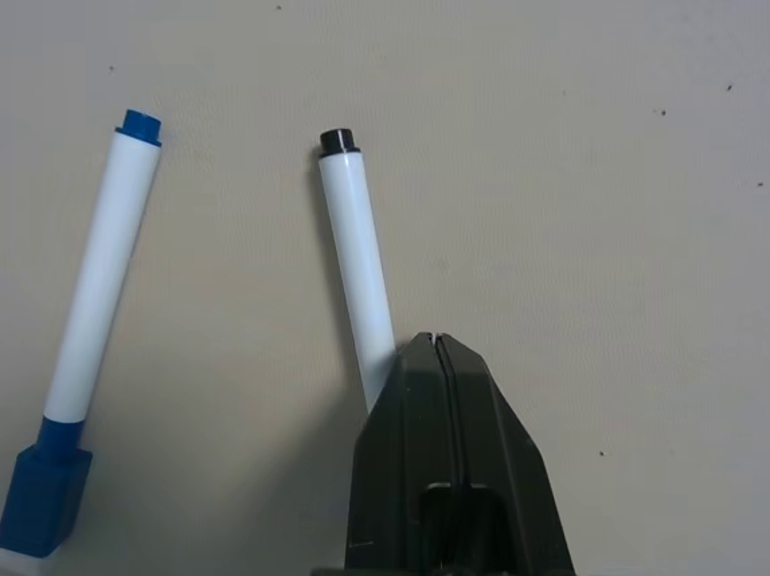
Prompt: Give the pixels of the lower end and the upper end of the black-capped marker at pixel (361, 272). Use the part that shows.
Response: (385, 408) and (335, 129)

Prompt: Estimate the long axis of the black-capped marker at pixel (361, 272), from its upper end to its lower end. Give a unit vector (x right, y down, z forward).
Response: x=0.17, y=0.98, z=0.09

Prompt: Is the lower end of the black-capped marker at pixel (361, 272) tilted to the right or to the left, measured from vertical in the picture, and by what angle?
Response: 10 deg right

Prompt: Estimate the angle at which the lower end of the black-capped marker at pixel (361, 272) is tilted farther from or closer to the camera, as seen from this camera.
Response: 3 deg farther

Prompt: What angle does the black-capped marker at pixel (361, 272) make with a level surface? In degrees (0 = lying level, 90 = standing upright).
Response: 1 deg

